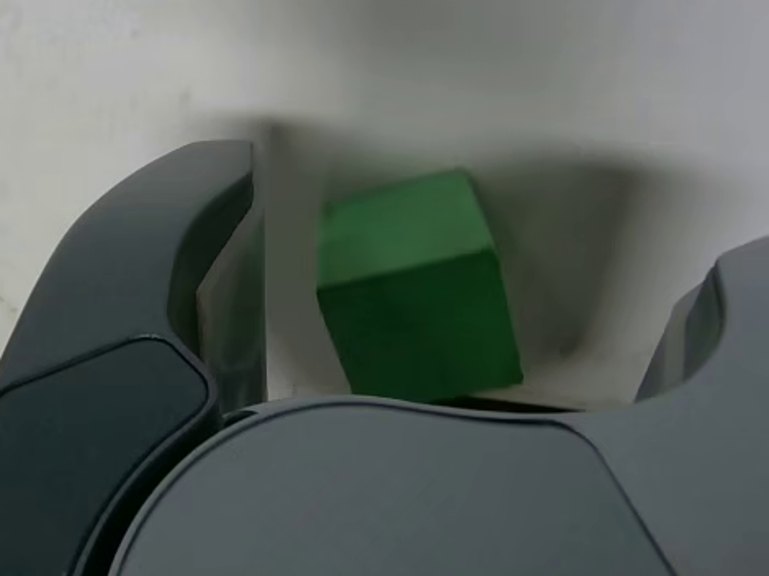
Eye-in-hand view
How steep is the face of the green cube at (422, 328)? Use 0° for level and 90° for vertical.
2 deg.
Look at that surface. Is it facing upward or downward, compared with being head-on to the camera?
Down.
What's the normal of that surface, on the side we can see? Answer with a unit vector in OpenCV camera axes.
(0.08, 0.55, -0.83)
